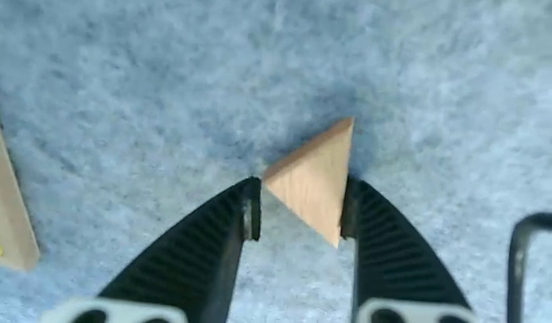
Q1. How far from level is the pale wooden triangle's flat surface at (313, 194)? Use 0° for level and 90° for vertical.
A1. 10 deg

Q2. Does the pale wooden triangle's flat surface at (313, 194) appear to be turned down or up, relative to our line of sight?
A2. Down

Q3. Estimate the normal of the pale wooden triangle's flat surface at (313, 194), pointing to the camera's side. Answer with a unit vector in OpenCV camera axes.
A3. (-0.01, 0.64, -0.77)

